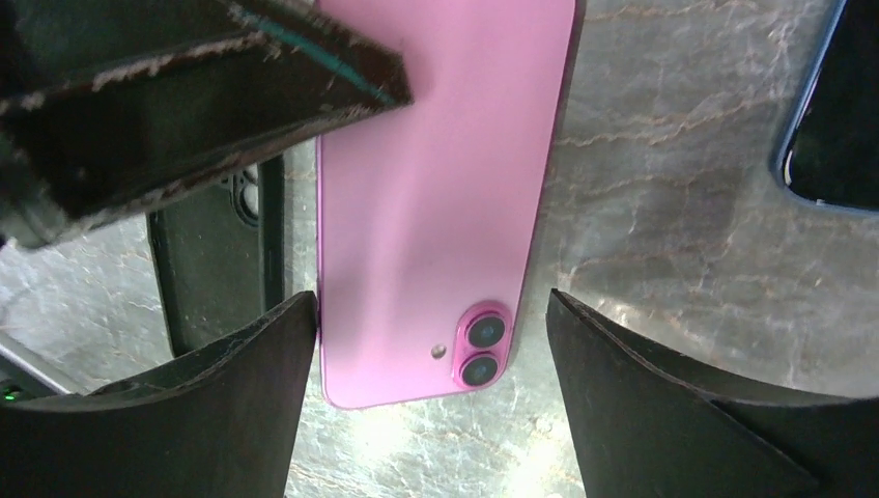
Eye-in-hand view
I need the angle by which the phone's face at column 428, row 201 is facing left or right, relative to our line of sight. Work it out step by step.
Normal (right, down, forward): [0.31, 0.38, -0.87]
Result: Right by 18°.

